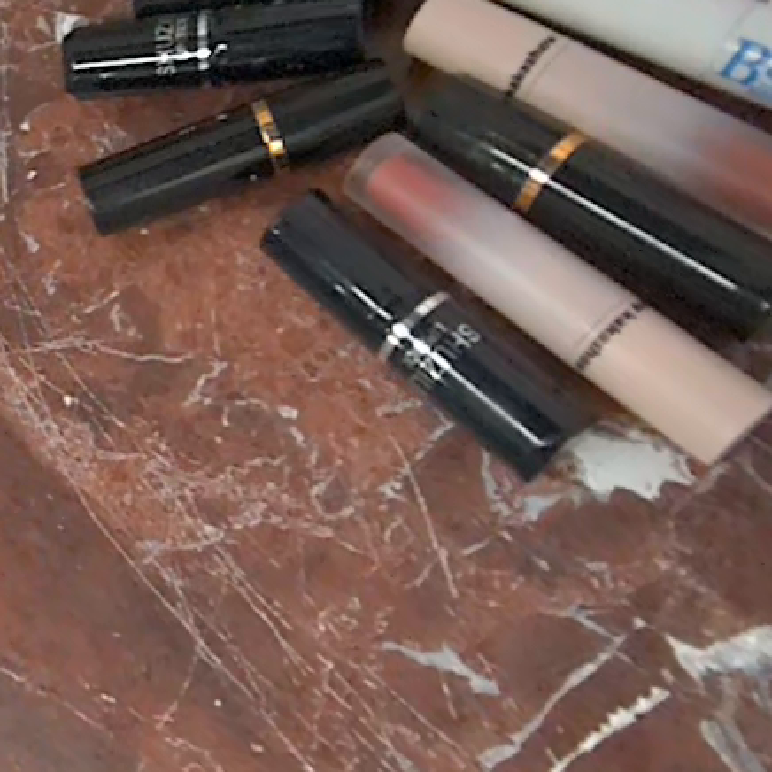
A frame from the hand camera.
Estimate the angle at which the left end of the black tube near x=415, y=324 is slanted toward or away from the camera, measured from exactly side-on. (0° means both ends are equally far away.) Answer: Away by 13°.
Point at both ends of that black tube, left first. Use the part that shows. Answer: x=283, y=213 and x=564, y=450
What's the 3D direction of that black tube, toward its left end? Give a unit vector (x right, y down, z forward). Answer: x=-0.71, y=-0.68, z=0.20
